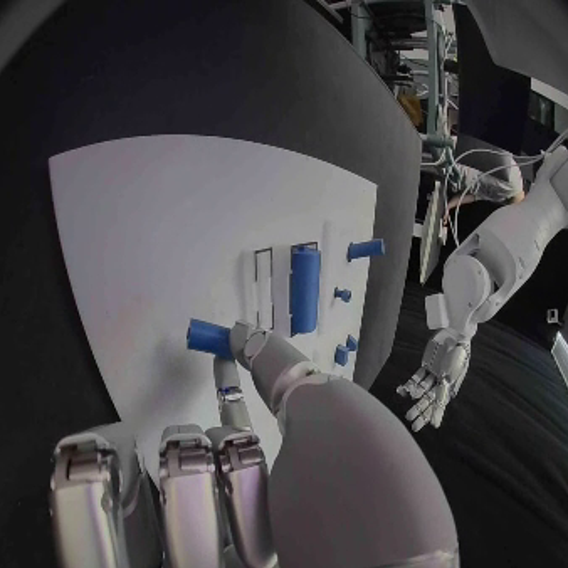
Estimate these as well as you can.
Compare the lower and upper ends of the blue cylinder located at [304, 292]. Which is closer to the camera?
Upper

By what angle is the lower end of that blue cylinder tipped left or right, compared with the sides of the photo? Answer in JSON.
{"direction": "left", "degrees": 4}

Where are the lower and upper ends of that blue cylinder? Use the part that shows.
[301, 336] and [307, 247]

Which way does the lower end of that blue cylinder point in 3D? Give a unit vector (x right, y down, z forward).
[-0.04, 0.97, 0.23]

